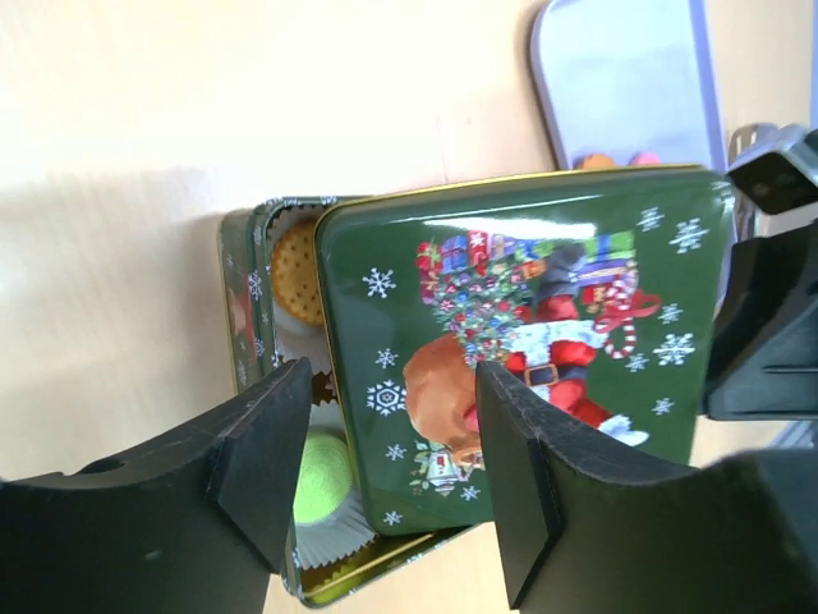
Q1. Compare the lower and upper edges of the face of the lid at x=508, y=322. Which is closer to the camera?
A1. upper

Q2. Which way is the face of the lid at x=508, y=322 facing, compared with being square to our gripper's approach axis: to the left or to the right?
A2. right

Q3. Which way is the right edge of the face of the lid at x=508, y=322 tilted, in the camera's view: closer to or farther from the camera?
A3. farther

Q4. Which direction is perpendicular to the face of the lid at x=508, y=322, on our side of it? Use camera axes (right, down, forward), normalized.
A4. [0.12, 0.34, -0.93]

